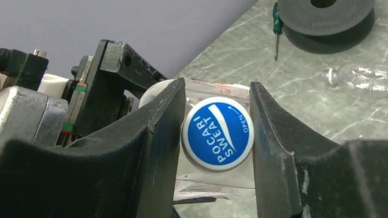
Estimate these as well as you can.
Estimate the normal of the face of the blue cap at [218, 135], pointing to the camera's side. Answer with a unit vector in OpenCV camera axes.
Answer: (-0.08, -0.09, -0.99)
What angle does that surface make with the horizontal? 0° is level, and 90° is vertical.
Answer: 30°
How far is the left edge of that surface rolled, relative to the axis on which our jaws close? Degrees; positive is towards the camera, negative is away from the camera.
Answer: 2
